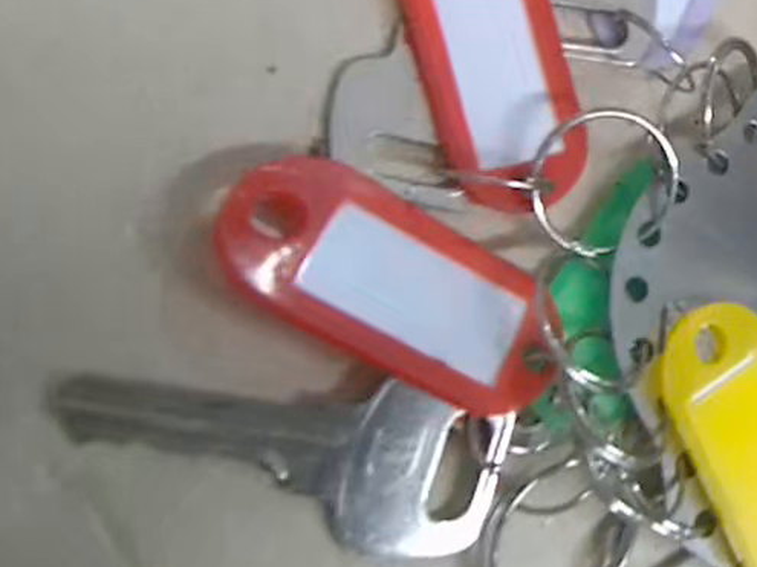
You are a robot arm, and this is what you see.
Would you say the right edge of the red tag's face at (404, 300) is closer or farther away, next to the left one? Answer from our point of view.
Farther away
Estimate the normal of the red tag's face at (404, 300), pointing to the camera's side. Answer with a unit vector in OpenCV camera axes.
x=0.34, y=-0.03, z=-0.94
